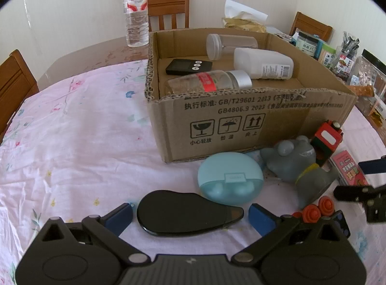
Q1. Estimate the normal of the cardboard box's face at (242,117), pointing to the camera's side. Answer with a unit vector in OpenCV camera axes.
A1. [0.21, 0.72, -0.66]

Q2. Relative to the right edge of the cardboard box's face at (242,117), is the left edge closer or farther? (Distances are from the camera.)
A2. Closer.

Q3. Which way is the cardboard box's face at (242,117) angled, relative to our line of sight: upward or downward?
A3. Down.

